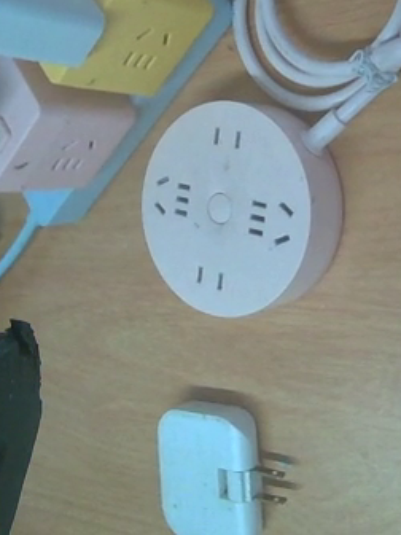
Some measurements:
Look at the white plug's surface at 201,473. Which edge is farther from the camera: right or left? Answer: left
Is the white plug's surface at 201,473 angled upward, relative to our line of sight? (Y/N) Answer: N
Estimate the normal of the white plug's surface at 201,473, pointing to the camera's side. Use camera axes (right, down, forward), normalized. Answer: [-0.63, 0.13, -0.77]
